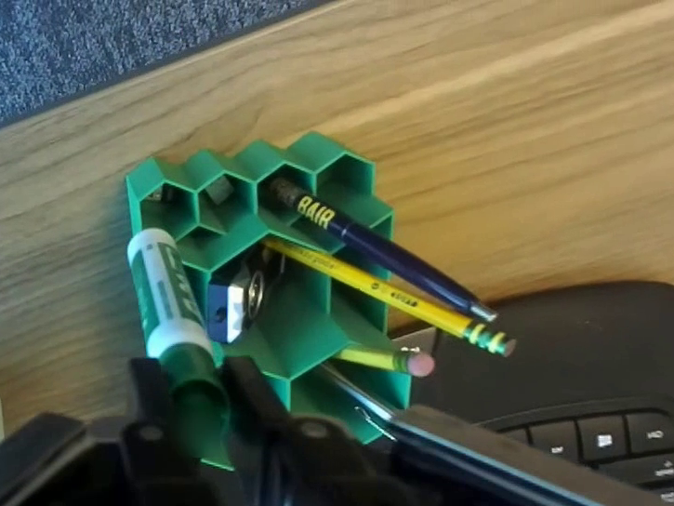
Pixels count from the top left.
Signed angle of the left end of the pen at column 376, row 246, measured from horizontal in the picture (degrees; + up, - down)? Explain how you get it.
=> Ends: left column 268, row 181; right column 494, row 319
Result: 31
